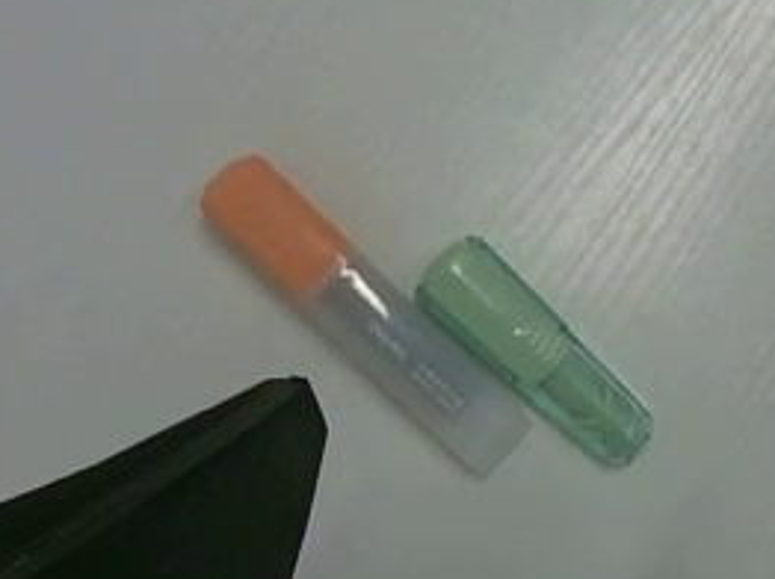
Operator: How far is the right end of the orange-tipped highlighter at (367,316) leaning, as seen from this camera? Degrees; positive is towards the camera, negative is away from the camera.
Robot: -1
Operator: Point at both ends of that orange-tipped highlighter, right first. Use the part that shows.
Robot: (509,451) and (219,173)
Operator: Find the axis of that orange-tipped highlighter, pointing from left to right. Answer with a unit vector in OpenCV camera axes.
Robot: [0.71, 0.70, 0.02]
